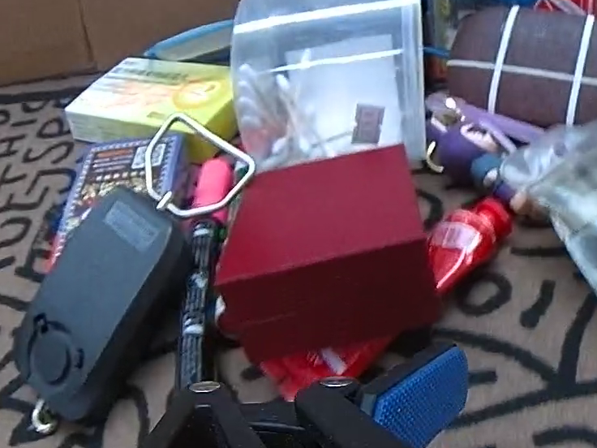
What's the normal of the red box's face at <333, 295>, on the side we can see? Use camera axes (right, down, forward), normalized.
(-0.03, 0.49, -0.87)

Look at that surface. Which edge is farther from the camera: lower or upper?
The lower edge.

